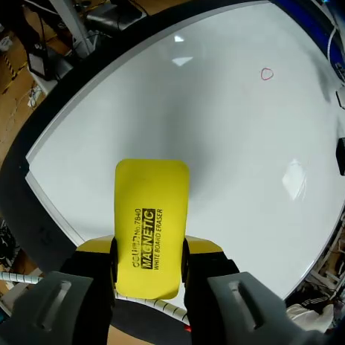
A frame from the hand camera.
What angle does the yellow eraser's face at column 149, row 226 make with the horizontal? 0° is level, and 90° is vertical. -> 5 degrees
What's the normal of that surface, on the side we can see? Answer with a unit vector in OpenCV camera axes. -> x=0.11, y=-0.05, z=-0.99
